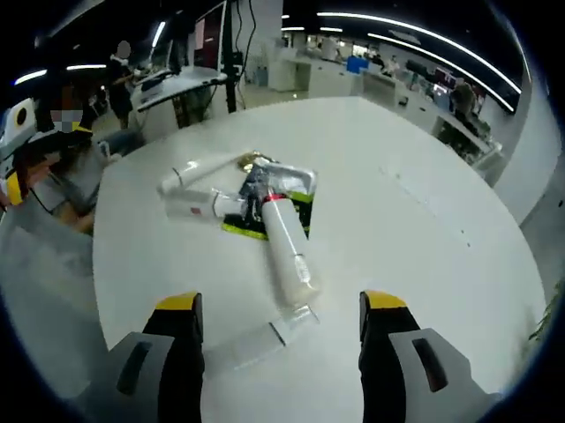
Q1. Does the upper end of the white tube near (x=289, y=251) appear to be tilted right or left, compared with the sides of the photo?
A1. left

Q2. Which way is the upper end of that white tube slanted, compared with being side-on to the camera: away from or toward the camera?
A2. away from the camera

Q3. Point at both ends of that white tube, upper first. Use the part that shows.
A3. (x=276, y=197) and (x=302, y=305)

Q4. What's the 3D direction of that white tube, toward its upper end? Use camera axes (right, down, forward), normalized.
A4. x=-0.19, y=-0.79, z=0.58

